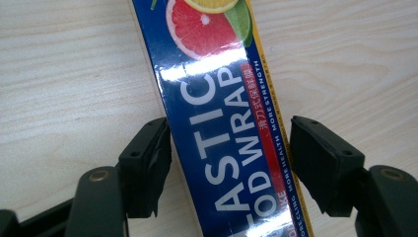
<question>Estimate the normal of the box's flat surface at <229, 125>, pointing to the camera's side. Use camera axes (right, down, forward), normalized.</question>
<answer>(0.18, -0.04, -0.98)</answer>
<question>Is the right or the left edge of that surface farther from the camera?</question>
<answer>right</answer>
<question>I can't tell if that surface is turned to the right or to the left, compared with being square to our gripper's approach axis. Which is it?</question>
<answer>right</answer>
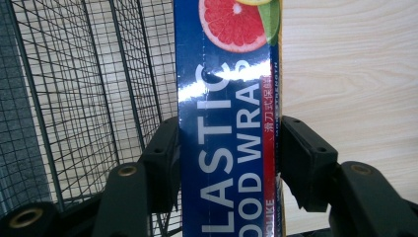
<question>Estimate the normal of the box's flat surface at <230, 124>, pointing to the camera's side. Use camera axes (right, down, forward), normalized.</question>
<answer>(-0.06, 0.03, -1.00)</answer>
